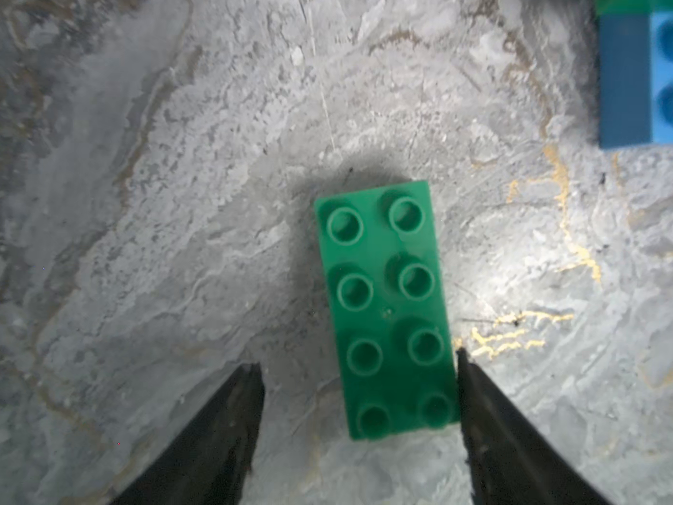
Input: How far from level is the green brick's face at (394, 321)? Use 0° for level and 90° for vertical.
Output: 2°
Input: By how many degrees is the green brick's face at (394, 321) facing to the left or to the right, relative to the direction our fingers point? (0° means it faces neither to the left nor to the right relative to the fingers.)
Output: 1° left
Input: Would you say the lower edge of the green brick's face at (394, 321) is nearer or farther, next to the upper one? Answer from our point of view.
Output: Farther
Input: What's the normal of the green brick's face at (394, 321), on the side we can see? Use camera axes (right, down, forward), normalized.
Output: [-0.08, 0.16, -0.98]
